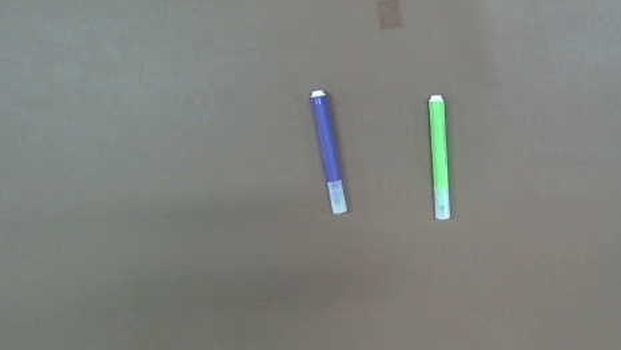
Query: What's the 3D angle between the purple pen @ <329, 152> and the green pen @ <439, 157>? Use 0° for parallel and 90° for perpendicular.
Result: 5 degrees
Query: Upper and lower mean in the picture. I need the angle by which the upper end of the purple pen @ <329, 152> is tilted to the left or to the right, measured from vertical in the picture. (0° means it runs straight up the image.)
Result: 10 degrees to the left
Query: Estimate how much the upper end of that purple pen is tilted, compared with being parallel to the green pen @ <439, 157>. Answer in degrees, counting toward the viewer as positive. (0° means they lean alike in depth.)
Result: 0
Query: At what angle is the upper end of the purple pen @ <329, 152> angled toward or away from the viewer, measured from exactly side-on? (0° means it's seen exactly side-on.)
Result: 6 degrees toward the viewer
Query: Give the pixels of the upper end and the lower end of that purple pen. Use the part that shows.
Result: <318, 90> and <340, 213>
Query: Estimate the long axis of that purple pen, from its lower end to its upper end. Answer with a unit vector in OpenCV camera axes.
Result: [-0.18, -0.97, -0.15]
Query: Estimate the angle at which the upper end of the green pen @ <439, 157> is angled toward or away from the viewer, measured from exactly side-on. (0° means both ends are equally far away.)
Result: 8 degrees toward the viewer
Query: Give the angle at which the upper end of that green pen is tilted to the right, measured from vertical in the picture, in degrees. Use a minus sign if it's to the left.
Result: -3
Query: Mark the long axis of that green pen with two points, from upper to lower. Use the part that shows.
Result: <436, 95> and <443, 219>
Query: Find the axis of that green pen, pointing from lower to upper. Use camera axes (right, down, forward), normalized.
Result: [-0.09, -0.98, -0.15]
